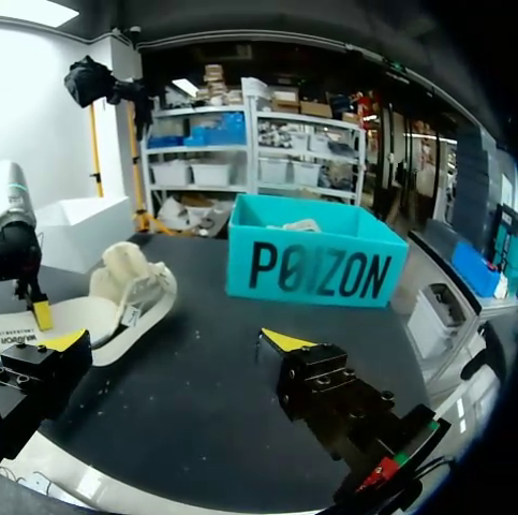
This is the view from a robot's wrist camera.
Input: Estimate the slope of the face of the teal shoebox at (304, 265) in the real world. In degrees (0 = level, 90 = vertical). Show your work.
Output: Normal (right, down, forward): [-0.01, 0.45, -0.89]
Up: [0.10, -0.88, -0.46]
Result: 90°.
